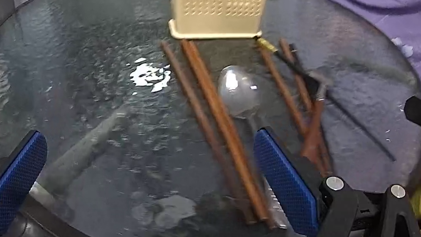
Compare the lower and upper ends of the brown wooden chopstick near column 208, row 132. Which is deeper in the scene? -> the upper end
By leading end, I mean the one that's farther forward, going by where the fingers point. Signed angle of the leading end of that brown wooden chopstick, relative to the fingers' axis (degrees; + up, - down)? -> 16
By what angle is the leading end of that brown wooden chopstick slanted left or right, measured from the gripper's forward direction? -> left by 11 deg
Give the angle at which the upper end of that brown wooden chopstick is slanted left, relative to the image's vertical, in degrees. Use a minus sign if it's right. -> 26
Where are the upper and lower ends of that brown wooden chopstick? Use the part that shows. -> column 163, row 40 and column 251, row 224
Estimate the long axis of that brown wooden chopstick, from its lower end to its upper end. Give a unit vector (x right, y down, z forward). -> x=-0.36, y=-0.69, z=0.63
